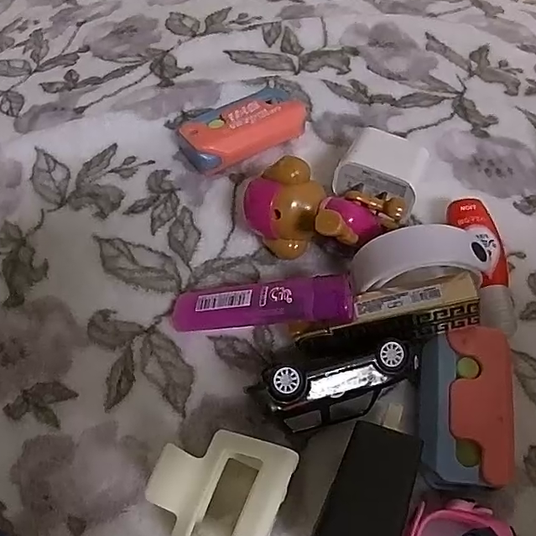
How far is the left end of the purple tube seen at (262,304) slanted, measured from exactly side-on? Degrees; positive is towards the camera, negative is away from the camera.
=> -22
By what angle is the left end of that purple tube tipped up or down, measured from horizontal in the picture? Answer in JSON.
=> {"direction": "down", "degrees": 6}
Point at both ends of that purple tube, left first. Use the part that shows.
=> (171,314) and (353,296)
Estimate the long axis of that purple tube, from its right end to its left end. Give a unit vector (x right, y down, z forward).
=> [-0.93, 0.12, 0.35]
